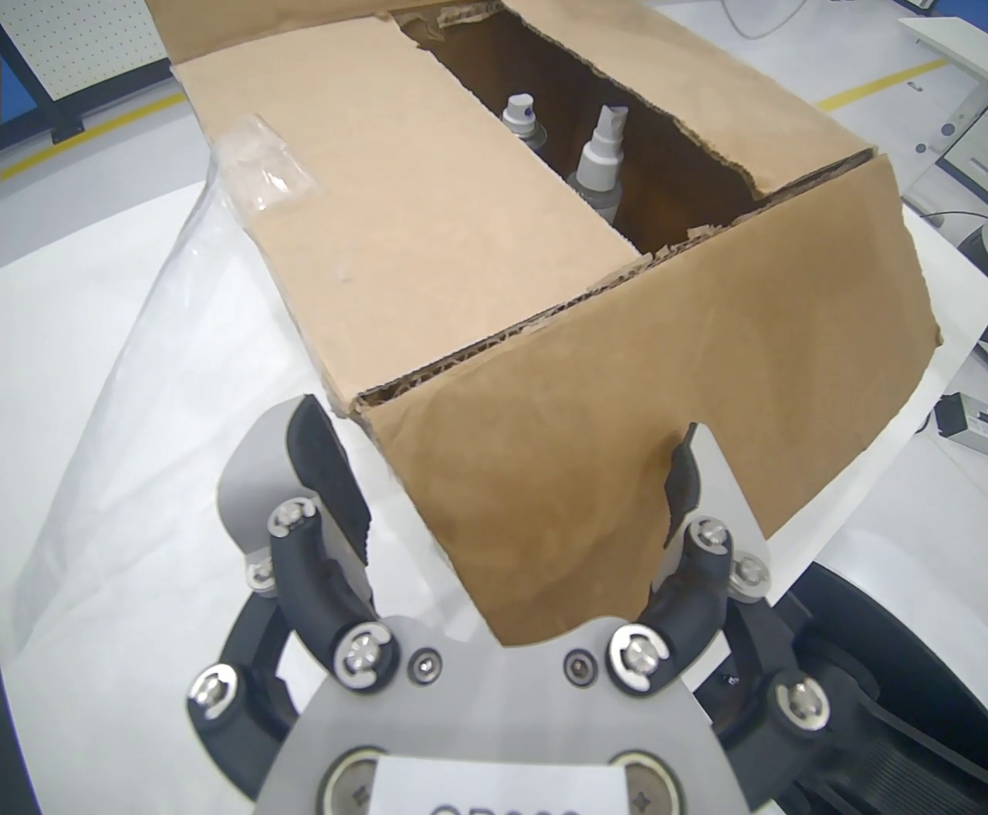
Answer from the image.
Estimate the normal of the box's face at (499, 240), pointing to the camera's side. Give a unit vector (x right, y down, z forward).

(0.06, -0.39, -0.92)

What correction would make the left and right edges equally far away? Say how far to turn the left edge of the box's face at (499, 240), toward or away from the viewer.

Turn it 6 degrees away from the viewer.

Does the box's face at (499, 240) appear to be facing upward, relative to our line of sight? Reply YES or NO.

YES

